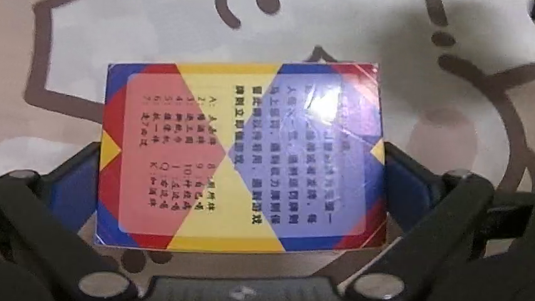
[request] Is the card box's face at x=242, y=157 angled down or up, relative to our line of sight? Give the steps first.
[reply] Normal (right, down, forward): [0.03, -0.19, -0.98]
Result: up
